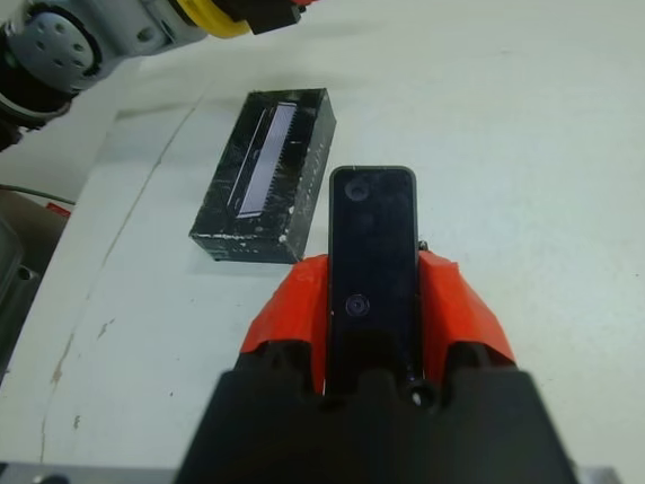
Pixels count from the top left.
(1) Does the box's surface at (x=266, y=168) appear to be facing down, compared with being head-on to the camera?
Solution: no
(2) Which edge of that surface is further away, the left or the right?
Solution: left
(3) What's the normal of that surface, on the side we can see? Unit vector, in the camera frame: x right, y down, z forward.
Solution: [-0.26, -0.54, -0.80]
